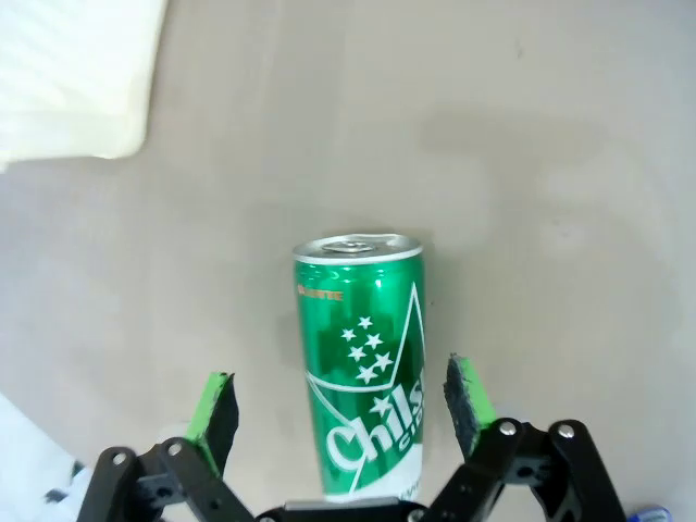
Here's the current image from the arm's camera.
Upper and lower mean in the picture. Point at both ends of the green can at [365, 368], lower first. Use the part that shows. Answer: [368, 502] and [360, 233]
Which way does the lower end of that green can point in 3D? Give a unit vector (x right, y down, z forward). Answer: [0.04, 0.98, 0.17]
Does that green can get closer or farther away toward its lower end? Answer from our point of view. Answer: farther away
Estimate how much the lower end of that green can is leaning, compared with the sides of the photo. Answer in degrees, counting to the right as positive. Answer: 2
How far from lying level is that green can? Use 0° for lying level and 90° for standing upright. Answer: 4°
